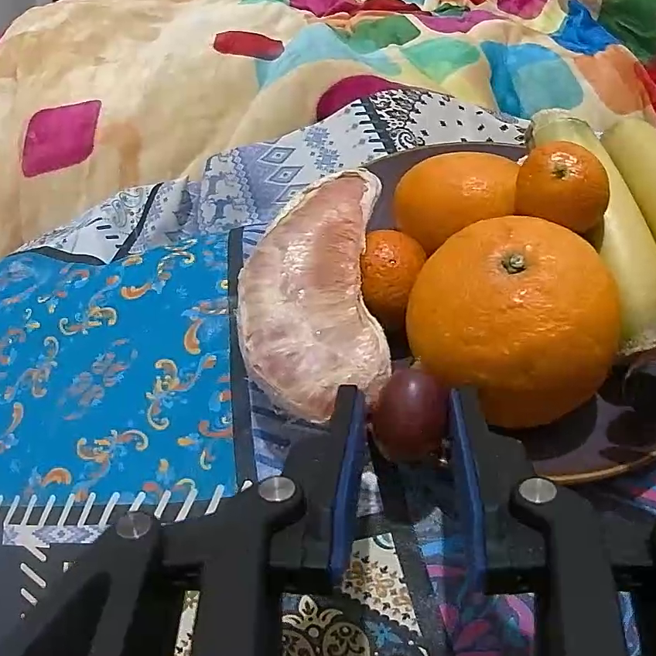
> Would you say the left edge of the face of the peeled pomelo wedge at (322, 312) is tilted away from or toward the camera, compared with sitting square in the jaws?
toward
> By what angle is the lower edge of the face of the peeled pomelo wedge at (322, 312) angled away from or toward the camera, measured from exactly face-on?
toward by 31°
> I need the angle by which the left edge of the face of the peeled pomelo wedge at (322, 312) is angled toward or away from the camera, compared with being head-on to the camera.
toward by 4°
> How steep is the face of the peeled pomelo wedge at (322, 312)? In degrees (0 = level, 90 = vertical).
14°
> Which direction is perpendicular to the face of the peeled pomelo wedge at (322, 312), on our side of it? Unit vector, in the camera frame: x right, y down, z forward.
(0.07, -0.48, -0.87)
